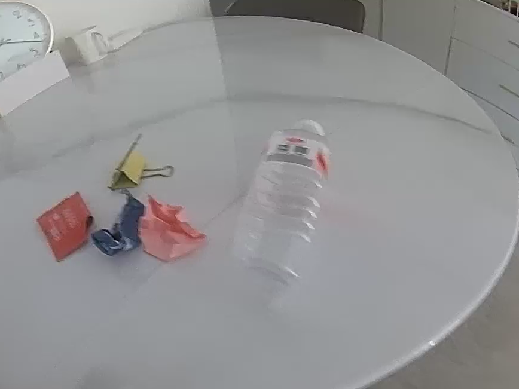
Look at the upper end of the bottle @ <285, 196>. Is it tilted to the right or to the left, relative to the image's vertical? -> Right.
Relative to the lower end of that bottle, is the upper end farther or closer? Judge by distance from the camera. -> Farther.
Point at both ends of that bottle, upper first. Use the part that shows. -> <304, 118> and <265, 276>
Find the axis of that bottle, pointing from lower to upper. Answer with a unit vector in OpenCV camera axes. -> [0.21, -0.68, 0.70]
